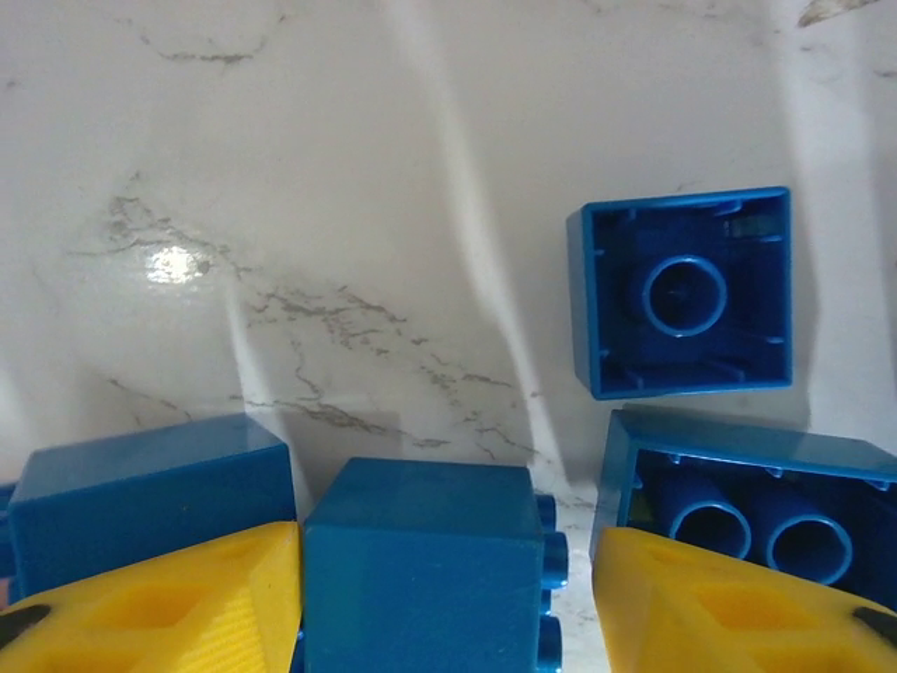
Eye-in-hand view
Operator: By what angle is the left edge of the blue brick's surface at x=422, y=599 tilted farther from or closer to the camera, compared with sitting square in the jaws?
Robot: farther by 4°
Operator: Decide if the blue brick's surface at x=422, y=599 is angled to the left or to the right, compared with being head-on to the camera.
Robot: left
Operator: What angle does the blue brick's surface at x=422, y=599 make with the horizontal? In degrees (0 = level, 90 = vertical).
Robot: 5°
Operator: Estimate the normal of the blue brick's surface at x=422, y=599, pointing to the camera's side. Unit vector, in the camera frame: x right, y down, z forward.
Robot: [-0.08, 0.04, -1.00]
